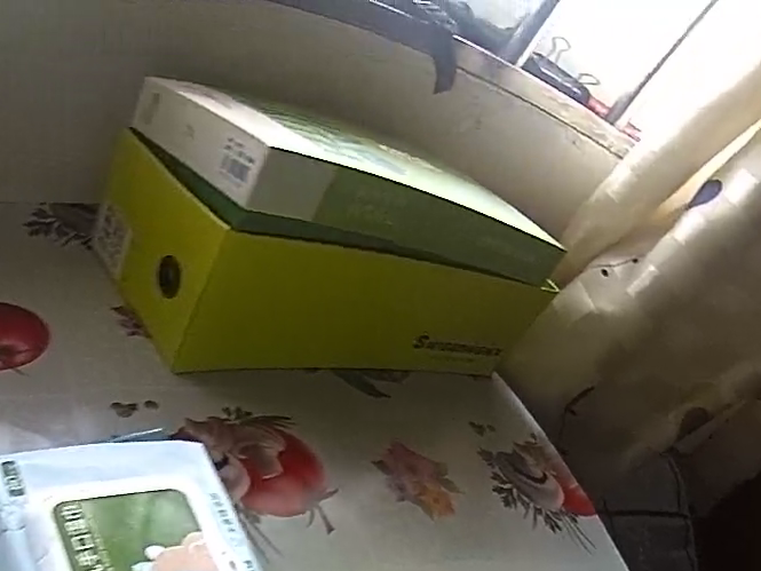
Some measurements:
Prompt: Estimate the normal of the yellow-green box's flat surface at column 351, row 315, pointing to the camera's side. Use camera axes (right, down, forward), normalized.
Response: (0.50, 0.62, -0.61)

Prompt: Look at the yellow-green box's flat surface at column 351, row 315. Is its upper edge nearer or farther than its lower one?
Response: nearer

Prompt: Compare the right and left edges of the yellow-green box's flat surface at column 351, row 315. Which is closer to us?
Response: left

